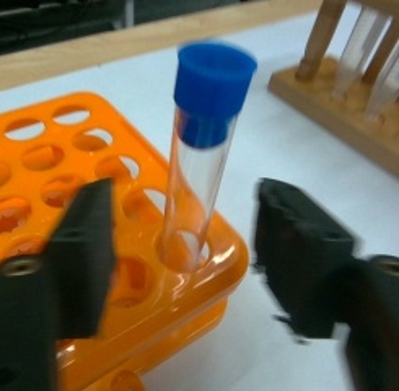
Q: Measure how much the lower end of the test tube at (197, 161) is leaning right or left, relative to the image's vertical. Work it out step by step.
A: Ends: lower (174, 271); upper (220, 42)
Result: 11° left.
